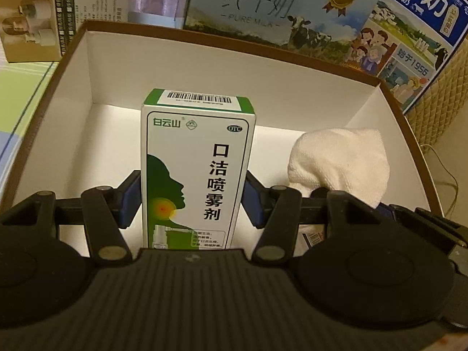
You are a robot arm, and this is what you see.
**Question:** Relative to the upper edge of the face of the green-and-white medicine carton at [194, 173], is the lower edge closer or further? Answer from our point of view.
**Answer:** further

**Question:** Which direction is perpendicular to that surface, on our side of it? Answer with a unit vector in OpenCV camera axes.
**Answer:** x=0.12, y=0.46, z=-0.88

